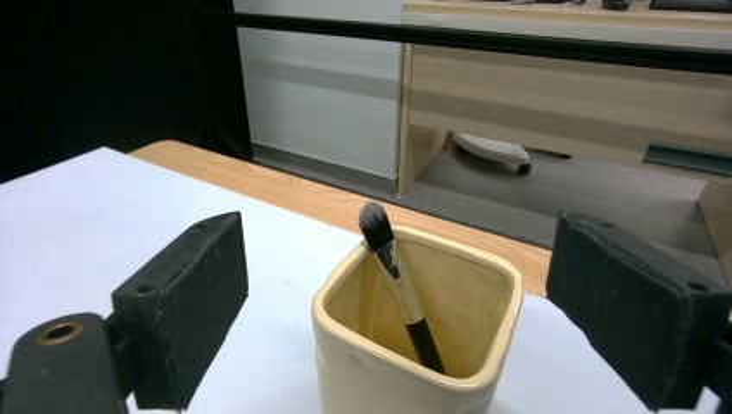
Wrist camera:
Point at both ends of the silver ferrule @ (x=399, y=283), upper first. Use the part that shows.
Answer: (x=383, y=245) and (x=416, y=322)
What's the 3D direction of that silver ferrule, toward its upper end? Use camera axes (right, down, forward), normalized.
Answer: (-0.39, -0.92, -0.10)
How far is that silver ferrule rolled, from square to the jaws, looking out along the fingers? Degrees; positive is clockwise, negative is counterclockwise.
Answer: -24
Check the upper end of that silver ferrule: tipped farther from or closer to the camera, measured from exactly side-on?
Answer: Closer.
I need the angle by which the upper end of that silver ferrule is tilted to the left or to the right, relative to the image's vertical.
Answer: Left by 23 degrees.
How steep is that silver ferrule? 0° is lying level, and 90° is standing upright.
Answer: 55 degrees.
